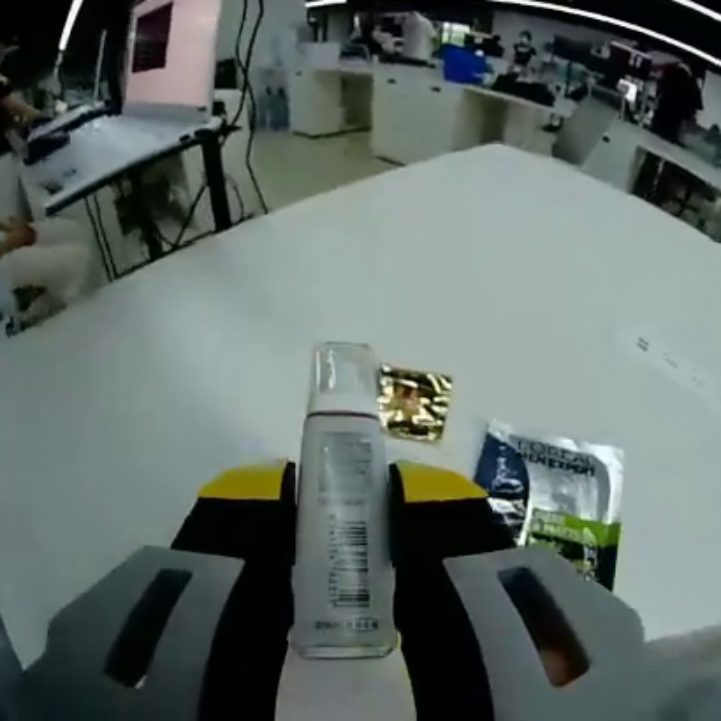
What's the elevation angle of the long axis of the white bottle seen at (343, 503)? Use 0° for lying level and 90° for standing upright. 4°
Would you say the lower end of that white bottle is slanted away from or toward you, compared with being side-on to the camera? toward
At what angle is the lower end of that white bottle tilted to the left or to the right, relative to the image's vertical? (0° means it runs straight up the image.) 0°
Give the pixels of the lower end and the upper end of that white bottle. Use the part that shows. (344, 658) and (342, 343)
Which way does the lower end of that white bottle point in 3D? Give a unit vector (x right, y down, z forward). x=0.04, y=0.69, z=-0.72
